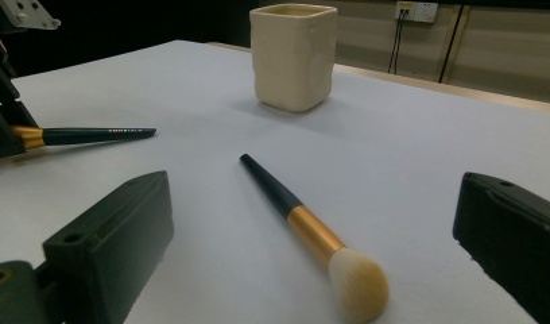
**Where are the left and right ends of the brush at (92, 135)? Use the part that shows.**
(13, 138) and (155, 132)

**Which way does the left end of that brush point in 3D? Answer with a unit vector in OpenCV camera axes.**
[-0.91, 0.09, -0.41]

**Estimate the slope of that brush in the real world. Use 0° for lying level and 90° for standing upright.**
11°

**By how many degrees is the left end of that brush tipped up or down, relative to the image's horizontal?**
2° down

